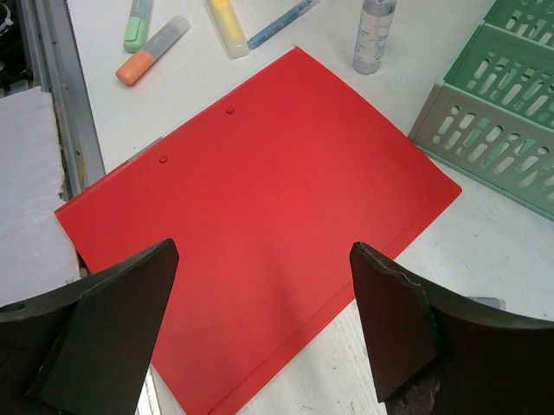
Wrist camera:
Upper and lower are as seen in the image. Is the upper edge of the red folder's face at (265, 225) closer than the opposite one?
no
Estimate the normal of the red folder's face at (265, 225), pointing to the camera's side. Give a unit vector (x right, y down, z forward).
(-0.02, -0.36, -0.93)
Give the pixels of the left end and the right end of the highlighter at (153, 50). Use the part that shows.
(121, 81) and (185, 18)
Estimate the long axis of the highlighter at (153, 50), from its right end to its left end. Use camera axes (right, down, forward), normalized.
(-0.41, 0.79, -0.46)
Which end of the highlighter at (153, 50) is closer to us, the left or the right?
the left end
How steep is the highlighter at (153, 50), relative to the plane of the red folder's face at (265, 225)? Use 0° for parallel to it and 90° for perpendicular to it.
9 deg
